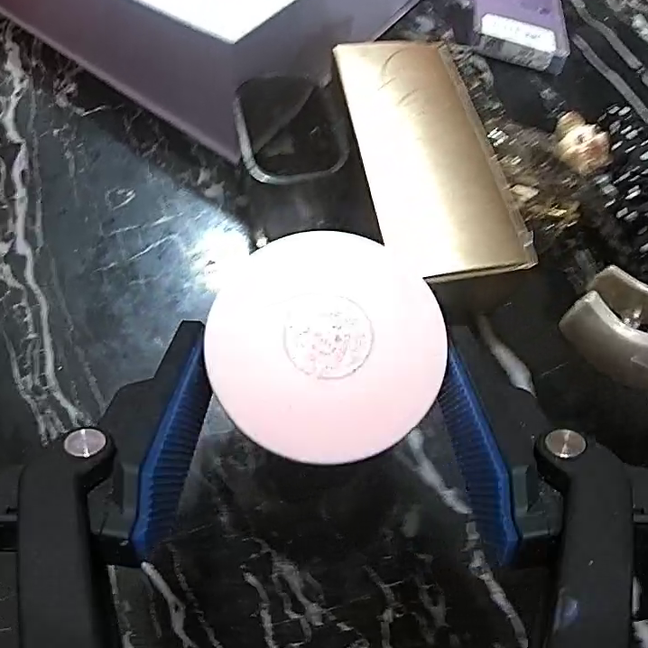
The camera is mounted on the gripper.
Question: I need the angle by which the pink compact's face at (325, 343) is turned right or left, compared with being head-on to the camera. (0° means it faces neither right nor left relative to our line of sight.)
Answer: Right by 3 degrees

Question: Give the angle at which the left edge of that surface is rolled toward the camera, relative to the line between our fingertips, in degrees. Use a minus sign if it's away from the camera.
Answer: 1

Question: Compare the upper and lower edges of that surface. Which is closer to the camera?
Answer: The lower edge

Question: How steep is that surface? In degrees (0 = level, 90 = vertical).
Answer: 6 degrees

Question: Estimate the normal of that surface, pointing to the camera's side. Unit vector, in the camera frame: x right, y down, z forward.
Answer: (0.05, -0.28, -0.96)

